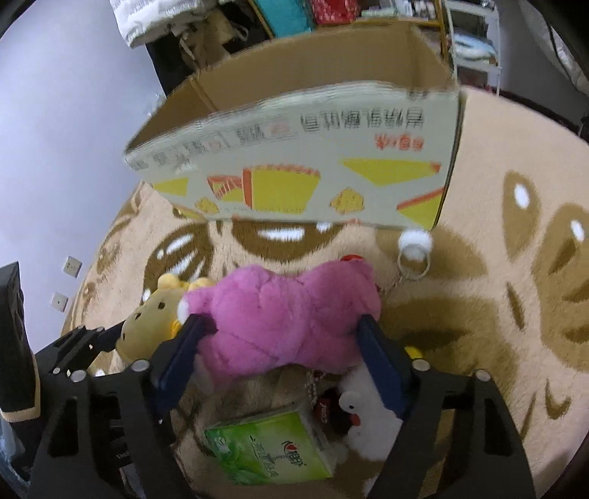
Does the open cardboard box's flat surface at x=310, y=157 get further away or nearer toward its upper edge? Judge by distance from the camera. nearer
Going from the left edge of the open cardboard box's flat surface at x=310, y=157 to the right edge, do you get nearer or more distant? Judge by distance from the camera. nearer
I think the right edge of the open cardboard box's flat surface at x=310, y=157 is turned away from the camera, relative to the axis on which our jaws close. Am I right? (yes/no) no
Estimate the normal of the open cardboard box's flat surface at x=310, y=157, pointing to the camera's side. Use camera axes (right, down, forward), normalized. (-0.22, 0.91, -0.35)
